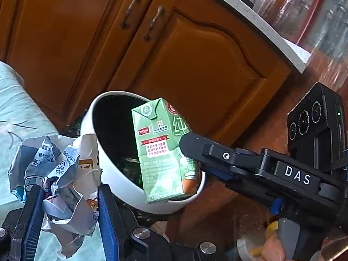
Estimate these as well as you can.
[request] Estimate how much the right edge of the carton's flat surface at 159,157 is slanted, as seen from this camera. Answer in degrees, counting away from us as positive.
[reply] -21
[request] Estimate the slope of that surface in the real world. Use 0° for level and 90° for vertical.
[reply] 69°
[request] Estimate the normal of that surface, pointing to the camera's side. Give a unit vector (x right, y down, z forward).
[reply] x=-0.31, y=-0.15, z=-0.94
